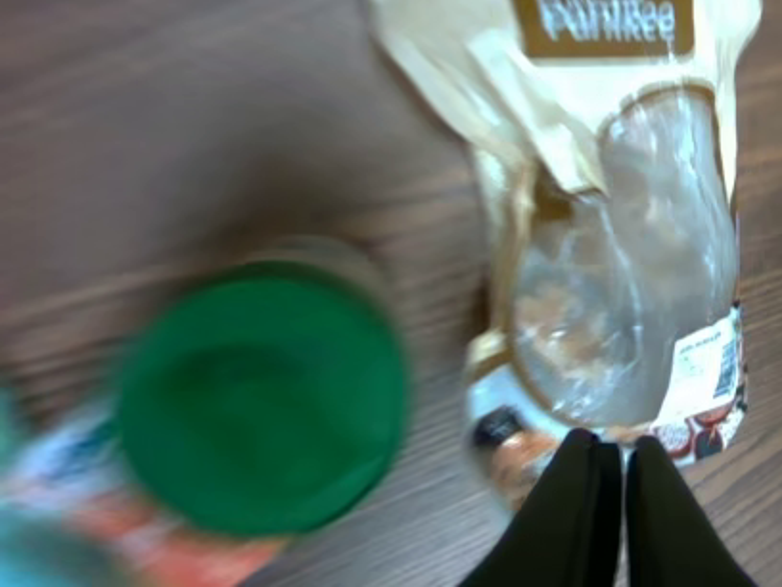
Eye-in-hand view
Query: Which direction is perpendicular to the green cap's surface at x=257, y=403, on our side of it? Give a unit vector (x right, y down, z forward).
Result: (0.02, 0.19, -0.98)
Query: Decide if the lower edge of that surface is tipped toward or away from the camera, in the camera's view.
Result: Away from the camera.
